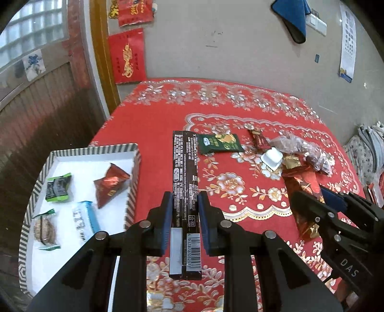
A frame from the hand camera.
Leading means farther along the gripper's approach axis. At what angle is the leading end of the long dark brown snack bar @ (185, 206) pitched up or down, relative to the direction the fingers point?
up by 44 degrees
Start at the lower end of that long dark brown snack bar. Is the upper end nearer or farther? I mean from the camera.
farther
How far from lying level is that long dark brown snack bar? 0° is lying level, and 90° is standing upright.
10 degrees
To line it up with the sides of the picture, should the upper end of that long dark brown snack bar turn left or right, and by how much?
turn it right by 1 degree
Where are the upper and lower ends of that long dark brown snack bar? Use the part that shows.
(184, 131) and (186, 280)
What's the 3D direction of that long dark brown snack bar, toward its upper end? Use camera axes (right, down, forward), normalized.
(-0.04, -0.85, 0.52)
